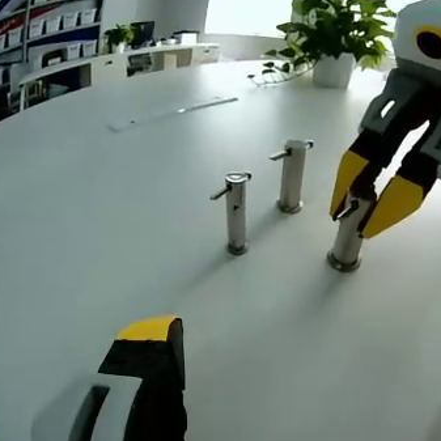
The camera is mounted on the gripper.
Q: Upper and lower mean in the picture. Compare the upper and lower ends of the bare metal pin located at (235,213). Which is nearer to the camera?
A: upper
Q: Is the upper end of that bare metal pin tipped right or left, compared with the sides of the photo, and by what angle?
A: 2° left
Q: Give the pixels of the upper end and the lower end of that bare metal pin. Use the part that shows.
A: (234,172) and (238,254)
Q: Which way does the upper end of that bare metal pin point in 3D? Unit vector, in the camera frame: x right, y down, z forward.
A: x=-0.07, y=-0.78, z=-0.62
